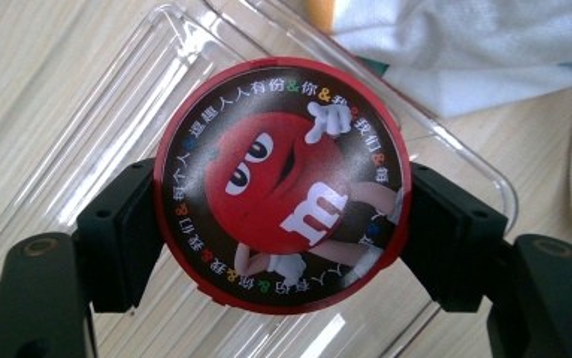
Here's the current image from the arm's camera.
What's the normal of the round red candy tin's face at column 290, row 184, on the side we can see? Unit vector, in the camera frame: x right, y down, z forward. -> x=0.05, y=0.06, z=-1.00
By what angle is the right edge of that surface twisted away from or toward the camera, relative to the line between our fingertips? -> Toward by 3 degrees
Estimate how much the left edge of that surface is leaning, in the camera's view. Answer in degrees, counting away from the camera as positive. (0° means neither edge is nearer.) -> -4
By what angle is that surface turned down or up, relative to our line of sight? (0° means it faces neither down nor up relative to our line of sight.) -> Down by 4 degrees
